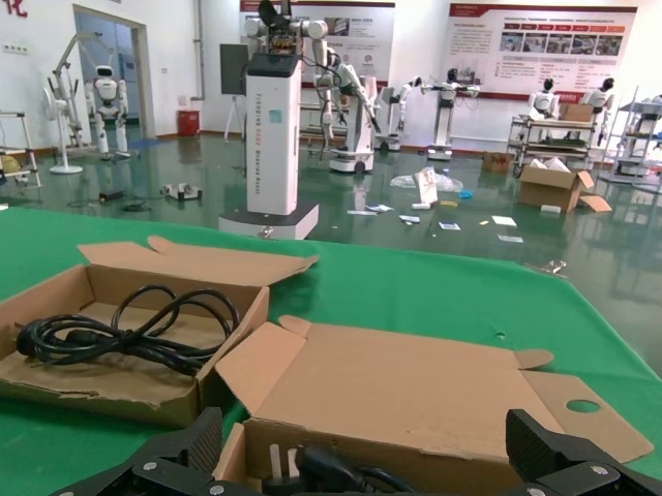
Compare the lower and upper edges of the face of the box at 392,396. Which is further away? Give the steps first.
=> Normal (right, down, forward): [0.10, -0.98, -0.15]
Result: Upper
